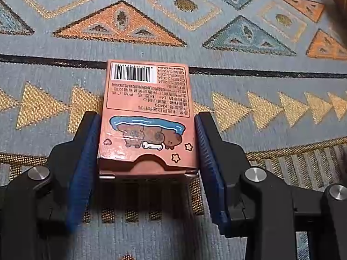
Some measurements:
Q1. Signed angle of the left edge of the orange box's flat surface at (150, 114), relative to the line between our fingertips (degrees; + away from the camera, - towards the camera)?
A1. -7

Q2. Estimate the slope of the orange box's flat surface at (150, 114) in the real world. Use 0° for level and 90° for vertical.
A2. 6 degrees.

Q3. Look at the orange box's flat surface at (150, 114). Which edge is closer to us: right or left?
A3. Left.

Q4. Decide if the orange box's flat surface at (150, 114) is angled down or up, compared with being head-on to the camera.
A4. Up.

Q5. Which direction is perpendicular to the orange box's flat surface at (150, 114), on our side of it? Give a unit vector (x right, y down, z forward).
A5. x=0.21, y=-0.50, z=-0.84

